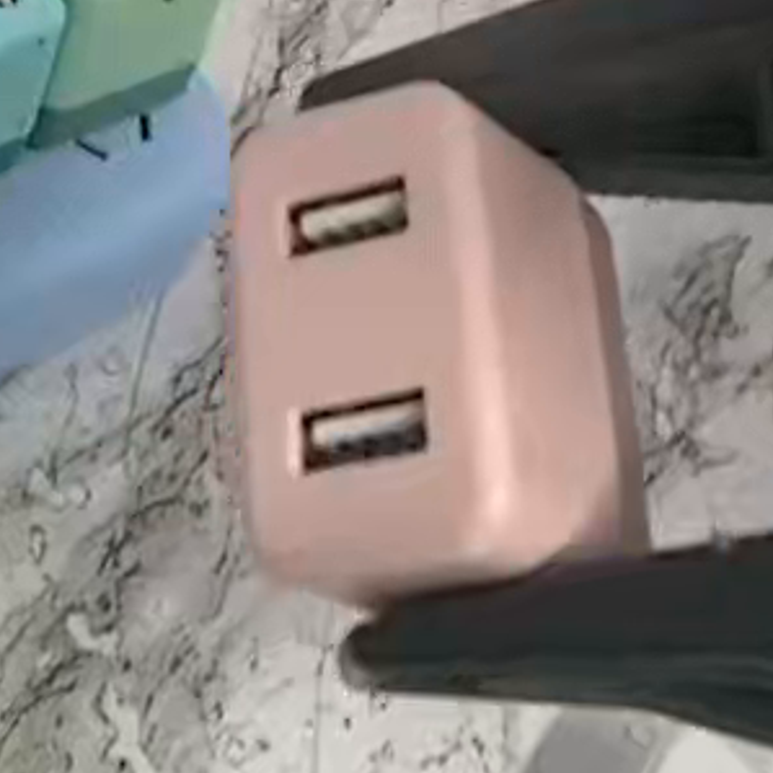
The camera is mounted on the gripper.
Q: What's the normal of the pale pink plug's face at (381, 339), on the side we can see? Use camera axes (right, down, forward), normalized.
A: x=-0.36, y=-0.17, z=-0.92
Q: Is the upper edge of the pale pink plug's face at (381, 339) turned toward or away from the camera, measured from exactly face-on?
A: Away
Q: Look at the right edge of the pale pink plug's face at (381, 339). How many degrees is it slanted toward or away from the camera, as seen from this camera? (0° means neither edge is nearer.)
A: 22 degrees toward
